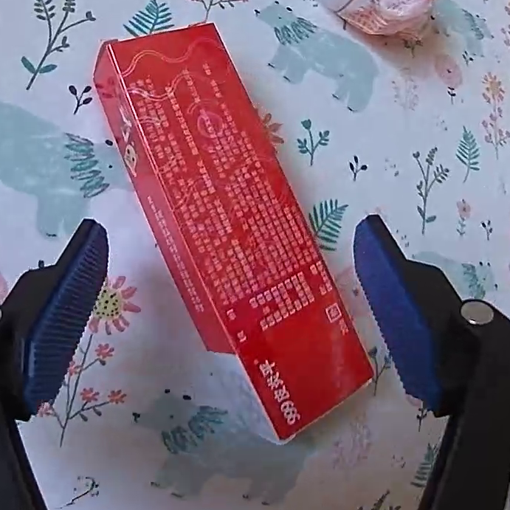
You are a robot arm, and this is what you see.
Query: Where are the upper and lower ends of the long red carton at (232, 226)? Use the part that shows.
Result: (143, 26) and (327, 421)
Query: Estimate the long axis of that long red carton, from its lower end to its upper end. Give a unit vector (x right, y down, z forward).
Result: x=-0.42, y=-0.90, z=-0.09
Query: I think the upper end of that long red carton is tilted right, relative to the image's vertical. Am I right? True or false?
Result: False.
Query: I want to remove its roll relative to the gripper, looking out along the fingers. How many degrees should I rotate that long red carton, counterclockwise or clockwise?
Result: Turn it 28° clockwise.
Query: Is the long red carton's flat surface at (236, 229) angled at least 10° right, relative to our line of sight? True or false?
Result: True.
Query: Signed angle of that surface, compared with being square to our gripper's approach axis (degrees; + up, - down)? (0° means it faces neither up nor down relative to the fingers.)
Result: 39
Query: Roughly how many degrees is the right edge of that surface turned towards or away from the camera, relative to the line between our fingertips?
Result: 21° away.
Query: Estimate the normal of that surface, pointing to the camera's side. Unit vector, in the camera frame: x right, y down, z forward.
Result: x=0.41, y=-0.10, z=-0.91
